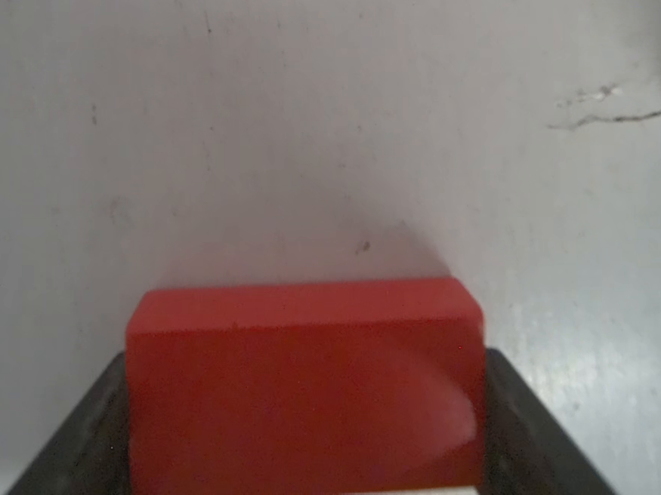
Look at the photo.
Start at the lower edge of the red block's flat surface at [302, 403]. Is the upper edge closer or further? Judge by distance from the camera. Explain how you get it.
Normal (right, down, forward): (0.13, 0.25, -0.96)
Result: closer
